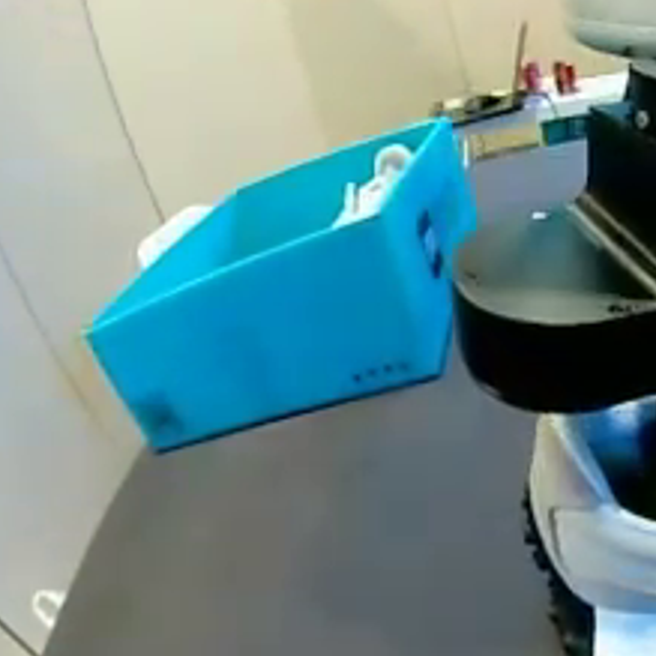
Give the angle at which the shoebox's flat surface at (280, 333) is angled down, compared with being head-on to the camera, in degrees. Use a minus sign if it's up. 33
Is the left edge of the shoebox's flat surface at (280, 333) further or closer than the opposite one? Further.
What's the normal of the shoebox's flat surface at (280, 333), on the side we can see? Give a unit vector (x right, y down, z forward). (-0.23, 0.51, -0.83)
